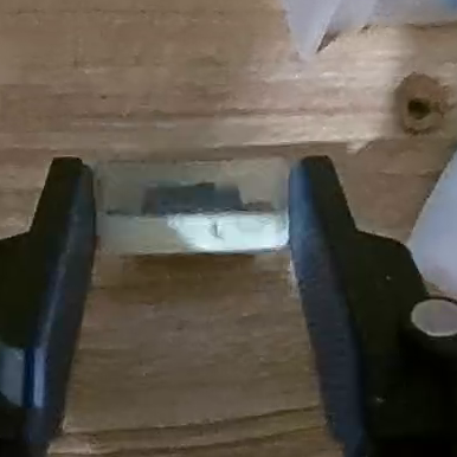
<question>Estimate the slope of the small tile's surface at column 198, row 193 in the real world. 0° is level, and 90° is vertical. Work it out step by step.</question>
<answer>Normal (right, down, forward): [0.10, -0.56, -0.82]
Up: [0.15, -0.34, -0.93]
Result: 14°</answer>
